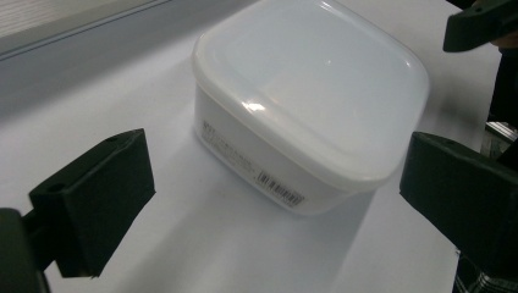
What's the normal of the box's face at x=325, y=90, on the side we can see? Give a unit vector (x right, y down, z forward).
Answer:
(0.25, -0.49, -0.84)
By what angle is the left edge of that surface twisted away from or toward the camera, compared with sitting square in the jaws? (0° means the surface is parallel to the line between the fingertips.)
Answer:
toward the camera by 15 deg
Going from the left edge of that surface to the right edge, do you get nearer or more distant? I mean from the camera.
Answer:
more distant
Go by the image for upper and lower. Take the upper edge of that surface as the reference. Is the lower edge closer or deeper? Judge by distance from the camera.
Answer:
closer
